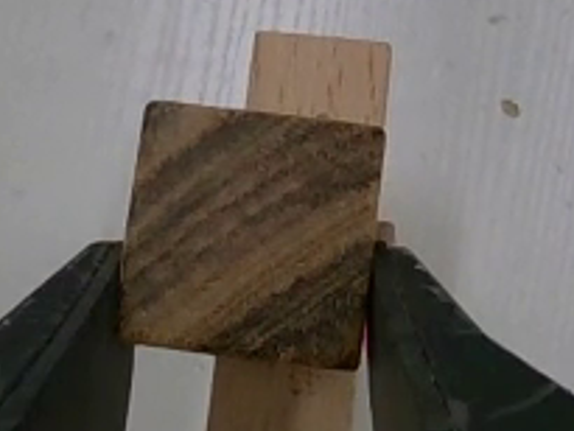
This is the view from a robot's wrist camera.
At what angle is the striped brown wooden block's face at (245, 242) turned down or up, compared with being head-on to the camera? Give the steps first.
Normal (right, down, forward): x=-0.06, y=-0.13, z=-0.99
Result: 6 degrees up.

